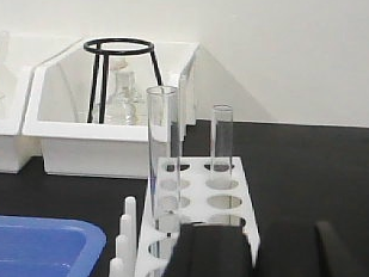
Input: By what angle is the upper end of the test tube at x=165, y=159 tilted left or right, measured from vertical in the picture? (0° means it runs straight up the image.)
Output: 1° left
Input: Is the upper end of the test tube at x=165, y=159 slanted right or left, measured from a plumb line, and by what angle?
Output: 1° left
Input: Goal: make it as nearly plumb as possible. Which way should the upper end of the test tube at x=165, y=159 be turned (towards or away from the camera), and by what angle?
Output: turn it 1° towards the camera
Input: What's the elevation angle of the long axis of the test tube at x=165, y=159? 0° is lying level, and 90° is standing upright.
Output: 89°
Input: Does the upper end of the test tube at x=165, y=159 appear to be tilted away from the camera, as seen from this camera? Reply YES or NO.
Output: NO
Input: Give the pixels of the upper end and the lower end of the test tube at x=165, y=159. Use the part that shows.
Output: x=164, y=86 and x=166, y=233
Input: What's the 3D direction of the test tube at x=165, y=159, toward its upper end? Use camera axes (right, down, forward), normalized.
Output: x=-0.01, y=-0.94, z=-0.33
